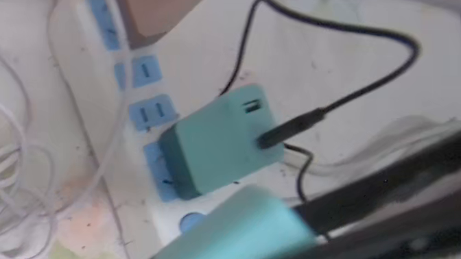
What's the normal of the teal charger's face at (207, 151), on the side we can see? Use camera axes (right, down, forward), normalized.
(-0.53, 0.17, -0.83)
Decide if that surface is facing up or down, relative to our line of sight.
Down
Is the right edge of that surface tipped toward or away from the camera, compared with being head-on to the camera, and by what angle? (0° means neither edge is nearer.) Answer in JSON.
{"direction": "toward", "degrees": 34}
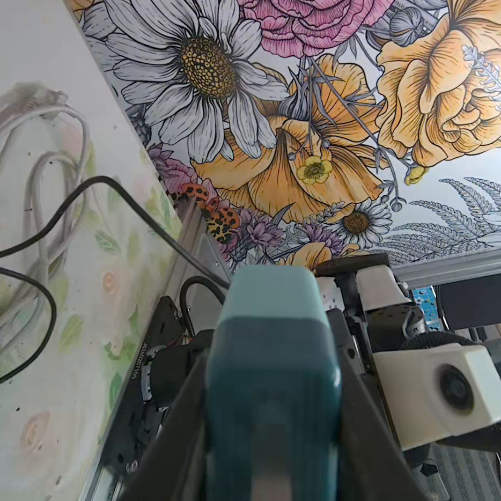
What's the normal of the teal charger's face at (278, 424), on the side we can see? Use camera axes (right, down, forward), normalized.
(-0.05, 0.33, -0.94)
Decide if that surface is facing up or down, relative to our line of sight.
Down
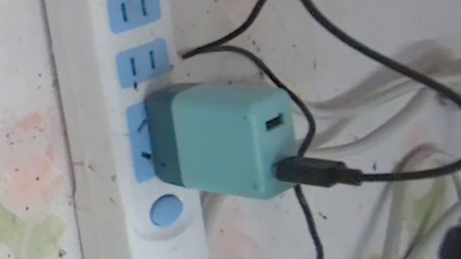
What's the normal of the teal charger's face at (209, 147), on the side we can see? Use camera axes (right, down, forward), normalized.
(-0.50, 0.31, -0.81)
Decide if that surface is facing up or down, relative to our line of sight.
Down
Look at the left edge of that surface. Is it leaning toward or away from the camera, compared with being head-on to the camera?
Away
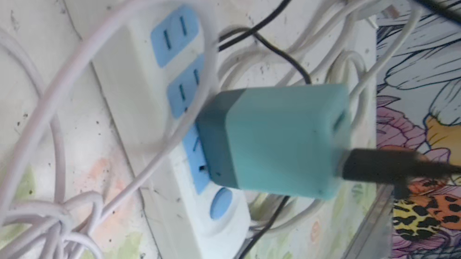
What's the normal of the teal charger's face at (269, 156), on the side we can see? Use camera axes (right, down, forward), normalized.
(-0.35, 0.55, -0.76)
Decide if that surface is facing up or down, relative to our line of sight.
Down
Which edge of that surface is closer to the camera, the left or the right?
Right
